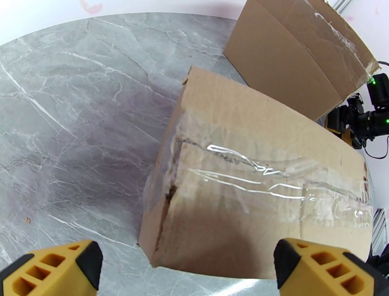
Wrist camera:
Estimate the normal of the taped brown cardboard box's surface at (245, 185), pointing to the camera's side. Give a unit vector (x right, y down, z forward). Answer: x=0.31, y=-0.38, z=-0.87
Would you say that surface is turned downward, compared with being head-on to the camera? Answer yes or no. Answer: No
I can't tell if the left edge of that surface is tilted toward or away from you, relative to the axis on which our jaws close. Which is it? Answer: Toward me
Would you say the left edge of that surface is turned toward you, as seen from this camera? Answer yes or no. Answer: Yes
